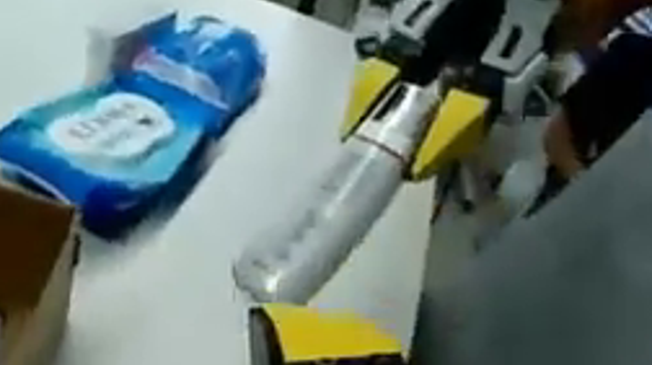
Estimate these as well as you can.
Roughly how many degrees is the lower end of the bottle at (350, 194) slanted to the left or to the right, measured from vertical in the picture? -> 37° to the left
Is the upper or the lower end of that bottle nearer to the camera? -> the lower end
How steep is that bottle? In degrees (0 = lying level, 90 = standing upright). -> 26°
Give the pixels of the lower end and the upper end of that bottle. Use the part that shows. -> (259, 304) and (432, 77)
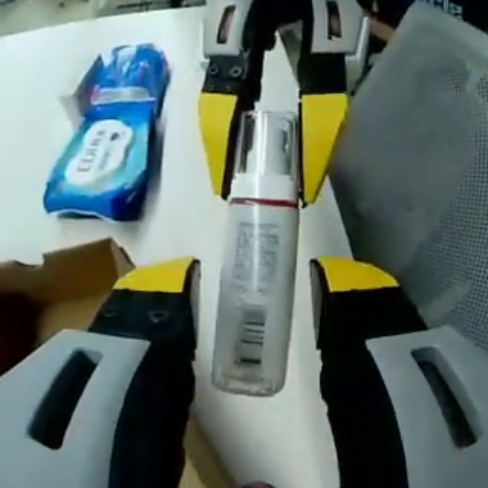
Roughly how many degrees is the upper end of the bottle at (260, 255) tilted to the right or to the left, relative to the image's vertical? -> 3° to the right
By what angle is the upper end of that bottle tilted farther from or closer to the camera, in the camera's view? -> 4° farther from the camera
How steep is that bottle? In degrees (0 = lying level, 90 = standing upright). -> 22°
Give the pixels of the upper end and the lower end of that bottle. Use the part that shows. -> (268, 112) and (251, 395)
